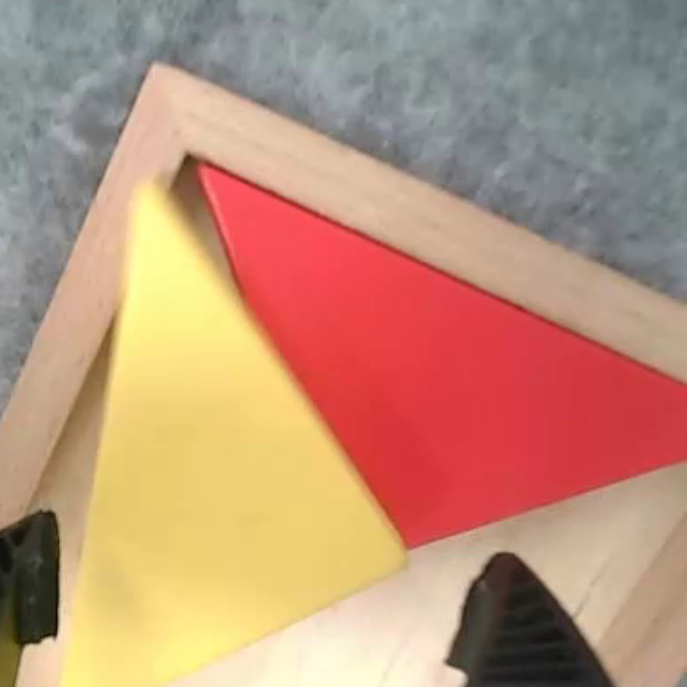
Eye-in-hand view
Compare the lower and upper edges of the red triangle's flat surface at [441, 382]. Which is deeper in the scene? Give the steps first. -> Normal (right, down, forward): x=0.22, y=0.17, z=-0.96
Result: the lower edge
